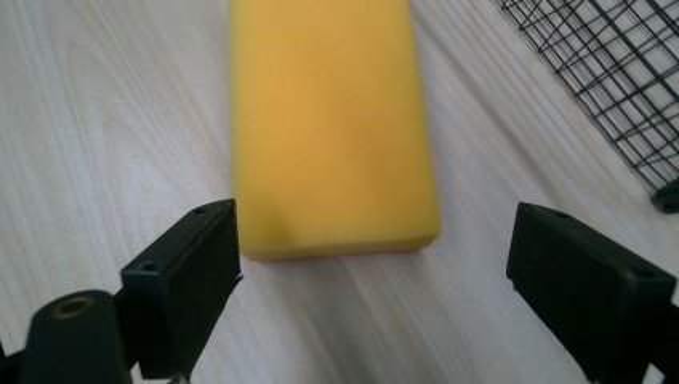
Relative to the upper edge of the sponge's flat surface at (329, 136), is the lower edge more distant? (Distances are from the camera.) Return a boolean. False
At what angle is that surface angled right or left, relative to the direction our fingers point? Left by 1°.
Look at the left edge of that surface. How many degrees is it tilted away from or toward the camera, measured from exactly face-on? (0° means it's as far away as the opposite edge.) Away by 3°.
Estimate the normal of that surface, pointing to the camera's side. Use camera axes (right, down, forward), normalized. [-0.01, -0.20, -0.98]
